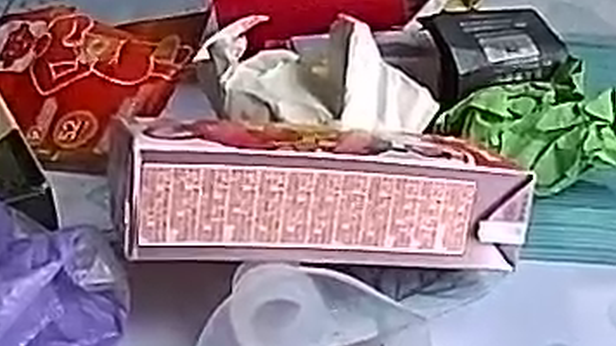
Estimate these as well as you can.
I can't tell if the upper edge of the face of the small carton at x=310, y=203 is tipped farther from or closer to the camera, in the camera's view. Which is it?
closer

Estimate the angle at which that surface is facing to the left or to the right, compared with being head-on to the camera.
17° right

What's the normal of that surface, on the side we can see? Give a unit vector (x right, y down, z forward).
(0.28, 0.22, -0.94)

